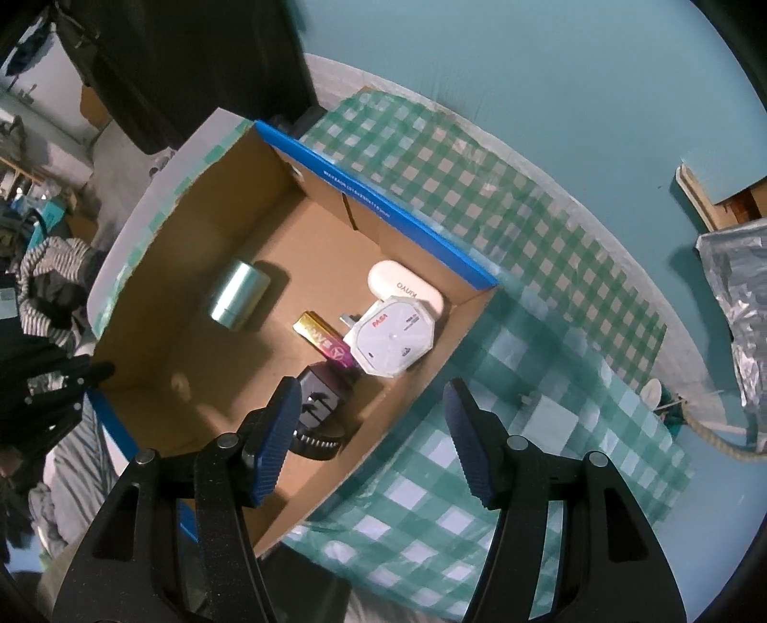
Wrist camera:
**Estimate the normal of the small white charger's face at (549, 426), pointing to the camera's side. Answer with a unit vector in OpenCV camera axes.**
x=-0.02, y=-0.12, z=-0.99

